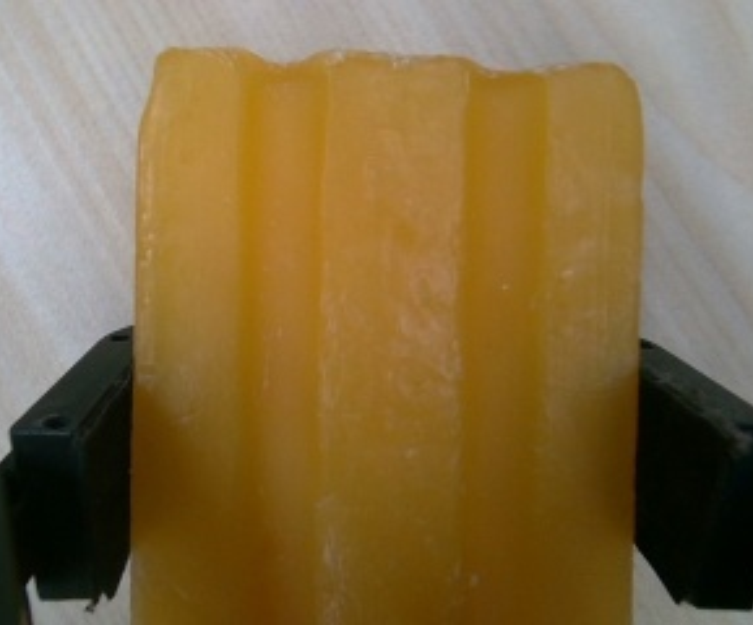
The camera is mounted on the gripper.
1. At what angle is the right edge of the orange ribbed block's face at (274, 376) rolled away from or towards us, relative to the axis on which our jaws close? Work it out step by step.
Normal (right, down, forward): [0.12, 0.00, -0.99]
Line between the fingertips: [0.99, 0.01, 0.12]
Result: 0 degrees
